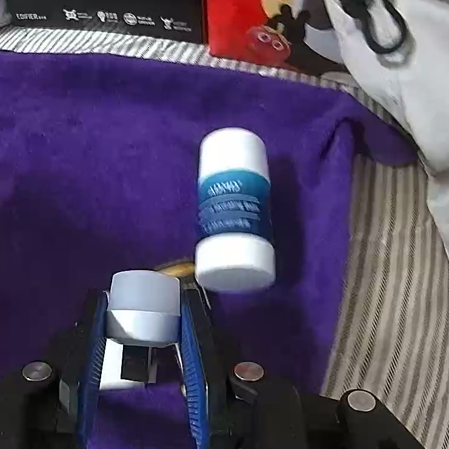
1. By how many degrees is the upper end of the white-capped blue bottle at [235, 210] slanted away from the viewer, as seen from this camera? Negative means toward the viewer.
31
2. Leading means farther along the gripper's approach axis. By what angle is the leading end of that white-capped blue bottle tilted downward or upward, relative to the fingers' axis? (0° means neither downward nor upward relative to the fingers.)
46° upward.
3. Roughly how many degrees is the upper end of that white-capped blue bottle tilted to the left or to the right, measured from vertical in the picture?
1° to the left.
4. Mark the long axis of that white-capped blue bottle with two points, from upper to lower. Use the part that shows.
[232, 128] and [235, 292]
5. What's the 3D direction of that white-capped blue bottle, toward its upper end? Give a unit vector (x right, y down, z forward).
x=0.00, y=-0.89, z=0.45
